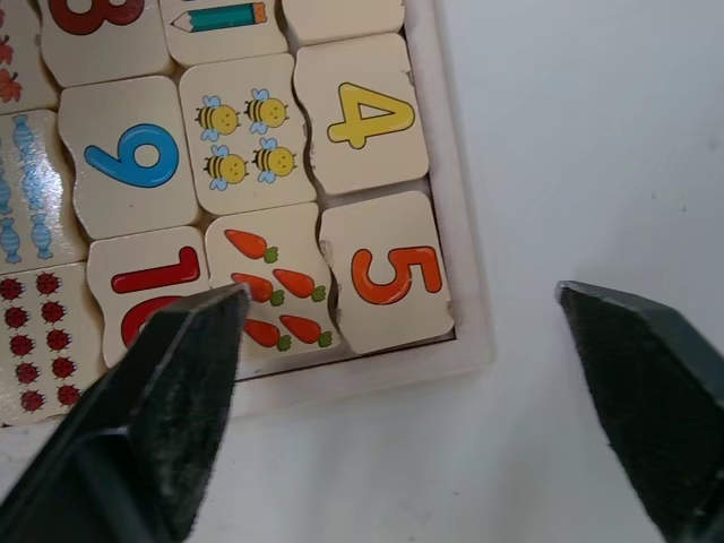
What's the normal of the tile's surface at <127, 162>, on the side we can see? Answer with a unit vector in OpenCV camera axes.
x=0.06, y=0.05, z=-1.00

